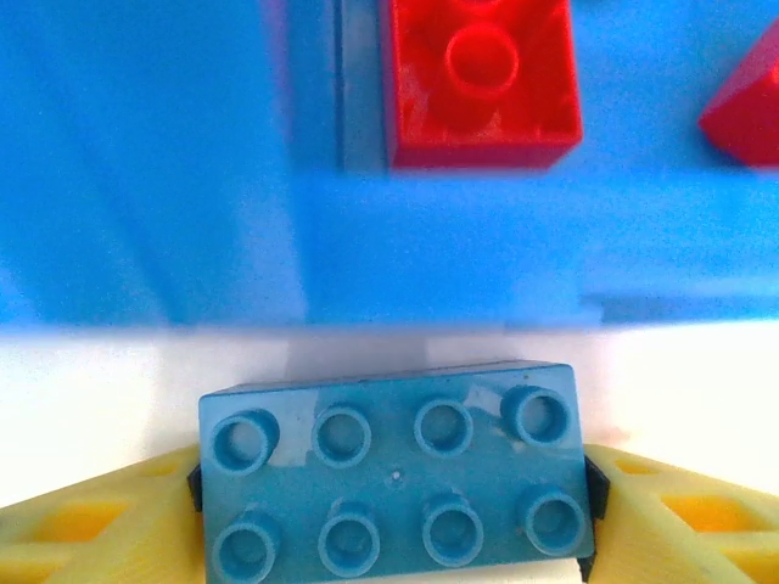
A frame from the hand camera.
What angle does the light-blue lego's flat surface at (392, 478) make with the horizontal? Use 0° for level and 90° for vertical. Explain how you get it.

Normal (right, down, forward): x=0.02, y=-0.11, z=-0.99
Up: x=0.07, y=-0.05, z=-1.00
Result: 4°

